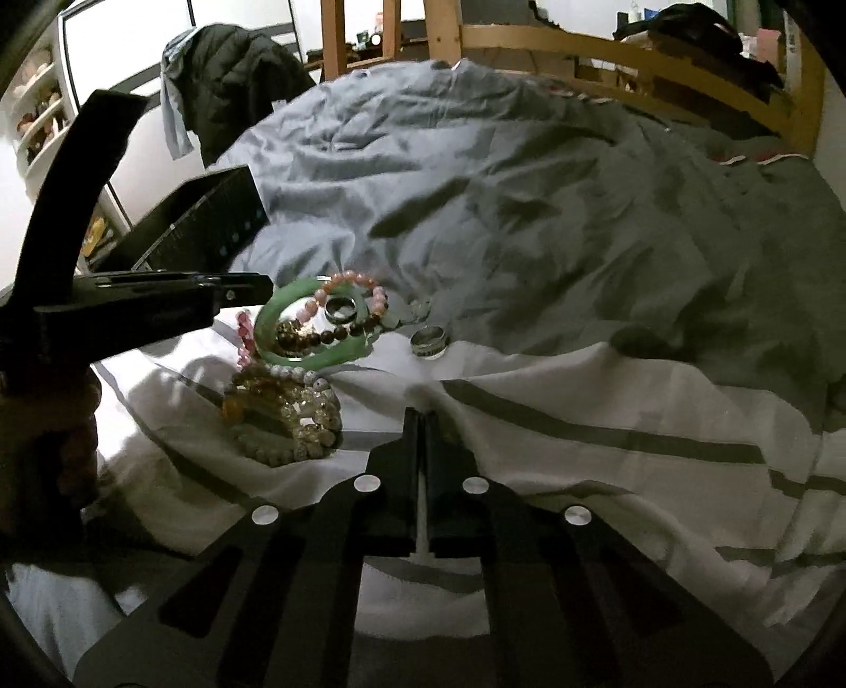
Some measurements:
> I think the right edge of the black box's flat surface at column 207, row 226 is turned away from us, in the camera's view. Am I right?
Yes.
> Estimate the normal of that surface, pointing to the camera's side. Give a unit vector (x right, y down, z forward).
x=0.97, y=0.14, z=-0.22
